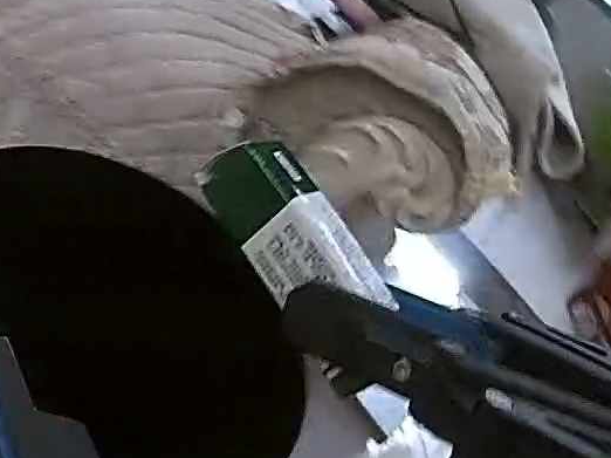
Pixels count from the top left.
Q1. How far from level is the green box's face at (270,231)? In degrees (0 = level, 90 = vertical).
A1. 72 degrees

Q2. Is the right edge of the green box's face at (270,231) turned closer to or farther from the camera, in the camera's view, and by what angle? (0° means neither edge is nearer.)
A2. closer by 13 degrees

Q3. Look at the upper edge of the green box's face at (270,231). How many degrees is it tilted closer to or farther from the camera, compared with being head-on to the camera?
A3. closer by 3 degrees

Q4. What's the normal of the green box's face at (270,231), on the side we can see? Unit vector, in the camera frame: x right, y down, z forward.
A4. x=-0.19, y=0.05, z=-0.98

